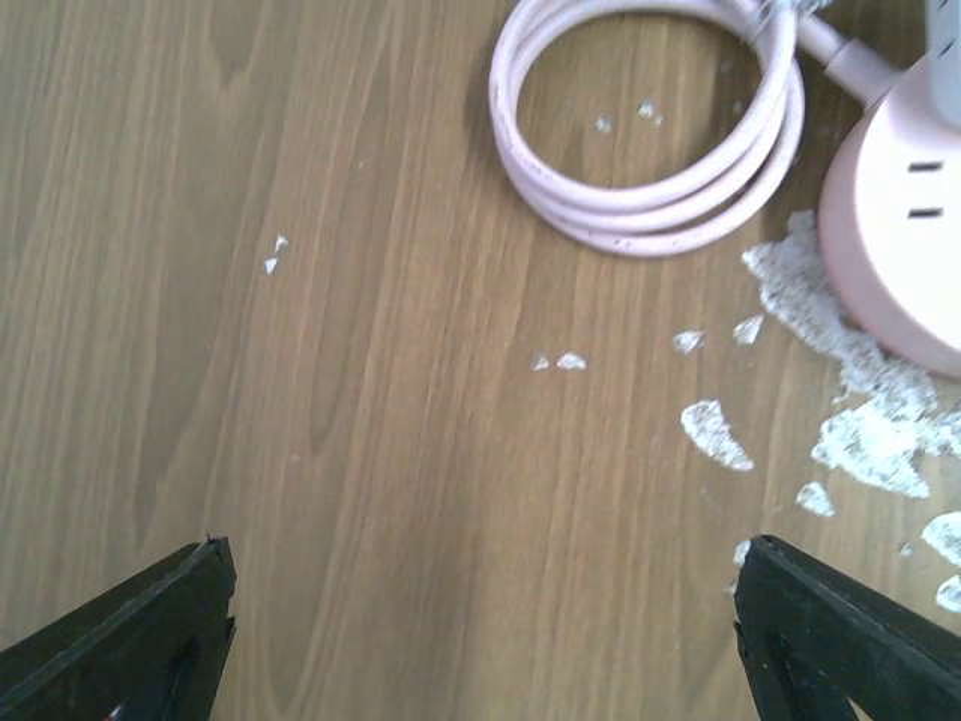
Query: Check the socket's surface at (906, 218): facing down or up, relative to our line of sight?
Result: Up
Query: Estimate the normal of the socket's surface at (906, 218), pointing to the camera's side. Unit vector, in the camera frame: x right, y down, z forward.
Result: [-0.24, -0.07, -0.97]
